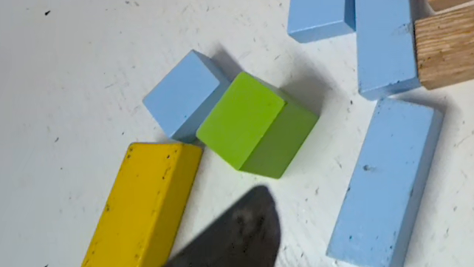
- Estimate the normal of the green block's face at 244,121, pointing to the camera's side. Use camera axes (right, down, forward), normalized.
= [-0.48, -0.28, -0.83]
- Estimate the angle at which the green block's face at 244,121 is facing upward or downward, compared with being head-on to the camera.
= 19° up
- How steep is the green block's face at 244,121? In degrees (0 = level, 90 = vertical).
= 6°
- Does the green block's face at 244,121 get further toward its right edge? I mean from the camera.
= no
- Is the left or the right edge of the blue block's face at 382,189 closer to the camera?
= right
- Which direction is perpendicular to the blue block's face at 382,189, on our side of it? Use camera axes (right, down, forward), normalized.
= [-0.56, -0.24, -0.79]
